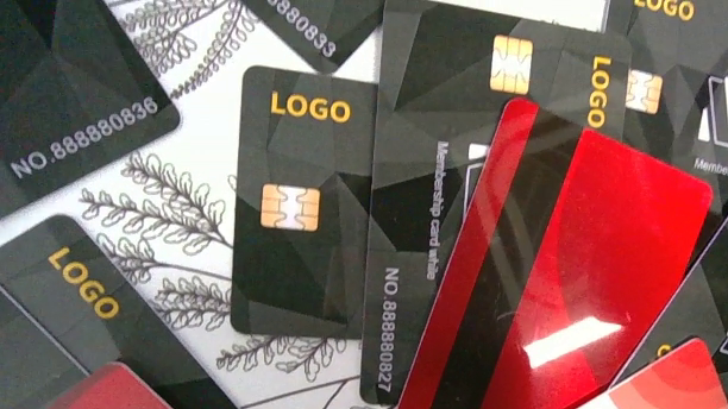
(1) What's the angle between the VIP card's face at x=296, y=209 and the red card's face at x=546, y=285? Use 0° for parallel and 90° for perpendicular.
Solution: 1 degree
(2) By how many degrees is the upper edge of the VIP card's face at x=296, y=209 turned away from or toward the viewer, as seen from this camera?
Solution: 1 degree away
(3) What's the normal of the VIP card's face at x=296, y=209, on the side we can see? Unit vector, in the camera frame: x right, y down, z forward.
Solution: (-0.03, -0.04, -1.00)
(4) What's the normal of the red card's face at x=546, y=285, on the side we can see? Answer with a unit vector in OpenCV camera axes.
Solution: (-0.05, -0.04, -1.00)
